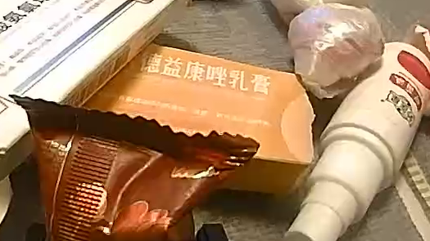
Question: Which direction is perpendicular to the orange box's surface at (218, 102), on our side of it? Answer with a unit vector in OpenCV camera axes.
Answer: (0.17, -0.69, -0.70)

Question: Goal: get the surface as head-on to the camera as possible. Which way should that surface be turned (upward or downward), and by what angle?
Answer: Turn it 47° downward.

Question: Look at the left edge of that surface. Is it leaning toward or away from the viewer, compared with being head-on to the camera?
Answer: Toward the viewer.

